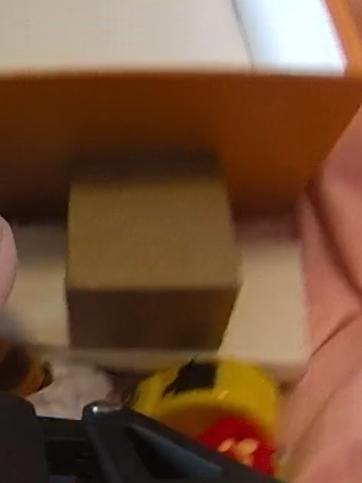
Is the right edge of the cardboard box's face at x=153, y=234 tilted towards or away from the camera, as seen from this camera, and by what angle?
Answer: Away by 3°.
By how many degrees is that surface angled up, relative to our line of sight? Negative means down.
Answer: 35
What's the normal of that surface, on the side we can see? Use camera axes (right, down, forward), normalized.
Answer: x=0.08, y=-0.56, z=-0.82
